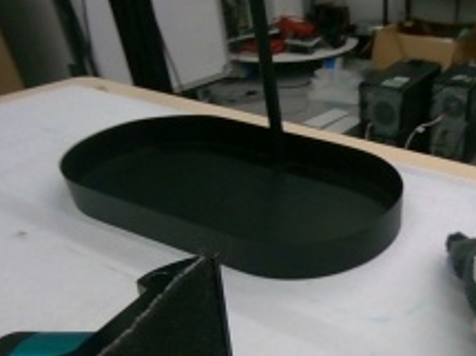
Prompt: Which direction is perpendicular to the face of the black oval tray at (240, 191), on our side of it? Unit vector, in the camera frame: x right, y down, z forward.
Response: x=-0.15, y=-0.88, z=-0.46

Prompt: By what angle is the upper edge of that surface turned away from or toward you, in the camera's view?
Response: 61 deg away.

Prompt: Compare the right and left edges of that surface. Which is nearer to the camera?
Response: Right.

